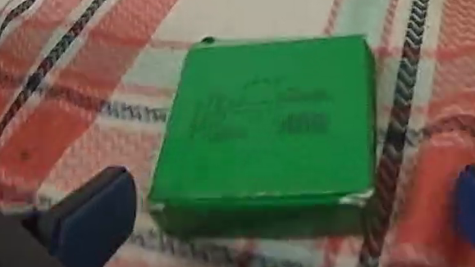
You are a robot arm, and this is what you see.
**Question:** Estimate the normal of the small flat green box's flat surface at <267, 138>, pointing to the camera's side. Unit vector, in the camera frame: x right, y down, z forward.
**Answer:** x=-0.22, y=-0.65, z=-0.72

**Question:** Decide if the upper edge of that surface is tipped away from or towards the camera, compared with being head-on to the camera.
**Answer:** Away

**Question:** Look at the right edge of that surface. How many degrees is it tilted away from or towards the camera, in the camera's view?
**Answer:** 14 degrees towards

